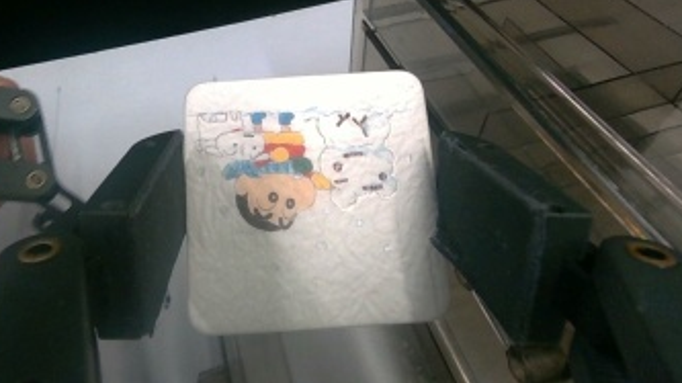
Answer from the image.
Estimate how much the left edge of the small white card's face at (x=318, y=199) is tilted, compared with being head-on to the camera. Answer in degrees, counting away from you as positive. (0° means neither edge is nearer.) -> -8
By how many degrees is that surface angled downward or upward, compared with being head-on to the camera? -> 2° upward.
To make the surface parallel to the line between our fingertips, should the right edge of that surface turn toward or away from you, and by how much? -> Turn it 1° toward me.
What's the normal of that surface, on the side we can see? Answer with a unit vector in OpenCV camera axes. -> [0.18, -0.06, -0.98]
